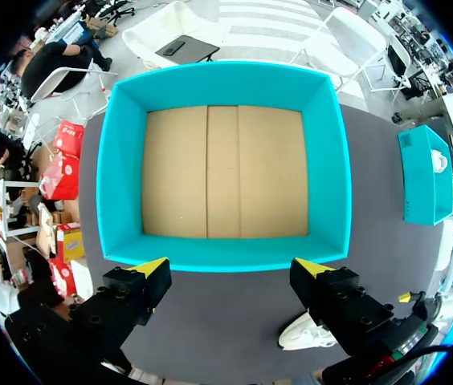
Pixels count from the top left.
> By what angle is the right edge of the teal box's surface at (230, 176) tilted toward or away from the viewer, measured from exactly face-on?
0 degrees.
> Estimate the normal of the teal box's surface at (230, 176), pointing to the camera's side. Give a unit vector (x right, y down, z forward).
[-0.01, -0.02, -1.00]
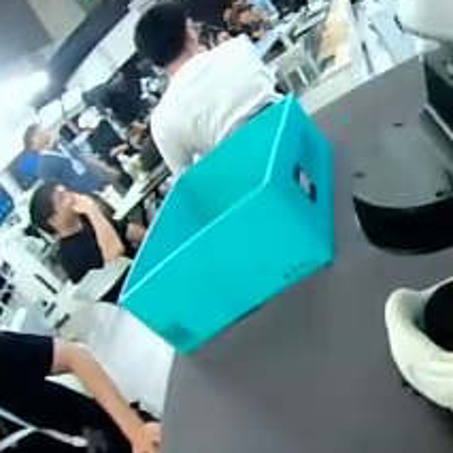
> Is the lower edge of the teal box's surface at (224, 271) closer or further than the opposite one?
Further.
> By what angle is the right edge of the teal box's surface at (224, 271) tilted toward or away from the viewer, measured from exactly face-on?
Toward the viewer by 9 degrees.
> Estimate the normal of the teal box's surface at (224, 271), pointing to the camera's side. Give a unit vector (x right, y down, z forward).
[-0.13, 0.55, -0.82]
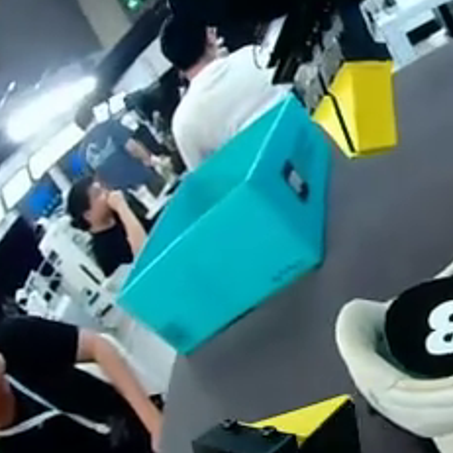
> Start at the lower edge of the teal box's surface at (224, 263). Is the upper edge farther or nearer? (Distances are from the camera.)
Nearer.
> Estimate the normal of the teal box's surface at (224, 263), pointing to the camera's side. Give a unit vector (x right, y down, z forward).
[-0.20, 0.55, -0.81]
